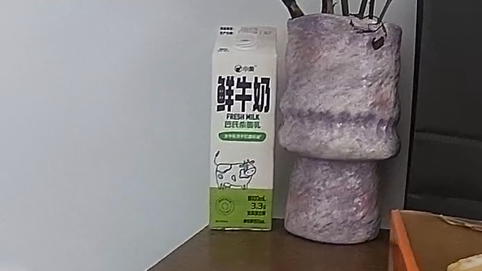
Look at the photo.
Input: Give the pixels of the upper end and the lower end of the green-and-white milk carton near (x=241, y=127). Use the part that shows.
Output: (x=240, y=26) and (x=243, y=230)
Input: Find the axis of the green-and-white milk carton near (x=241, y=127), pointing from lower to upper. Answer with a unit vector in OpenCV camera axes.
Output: [-0.01, -1.00, -0.06]
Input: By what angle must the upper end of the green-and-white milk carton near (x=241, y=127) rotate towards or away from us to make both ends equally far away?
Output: turn it away from us by 3 degrees
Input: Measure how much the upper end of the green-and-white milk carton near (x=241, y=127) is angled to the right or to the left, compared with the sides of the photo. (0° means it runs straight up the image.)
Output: to the left by 1 degree
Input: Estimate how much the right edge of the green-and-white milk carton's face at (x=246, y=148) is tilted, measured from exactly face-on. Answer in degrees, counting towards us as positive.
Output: 4
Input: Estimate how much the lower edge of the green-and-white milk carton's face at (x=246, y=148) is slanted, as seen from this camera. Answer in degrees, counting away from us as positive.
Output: 5
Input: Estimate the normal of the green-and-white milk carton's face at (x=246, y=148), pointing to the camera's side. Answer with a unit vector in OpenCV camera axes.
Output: [-0.07, 0.07, -1.00]
